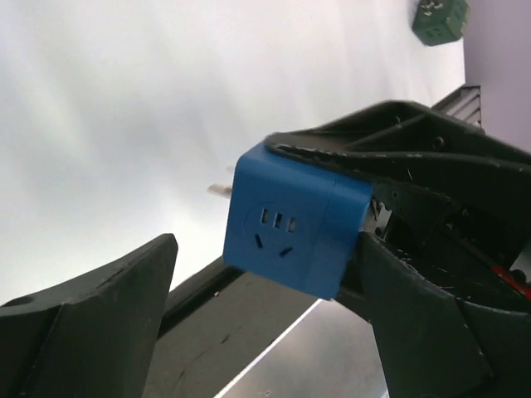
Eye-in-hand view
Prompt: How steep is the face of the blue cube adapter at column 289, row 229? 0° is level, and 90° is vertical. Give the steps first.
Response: Normal (right, down, forward): [-0.27, 0.36, -0.90]
Up: [0.60, 0.17, -0.78]
Result: 53°

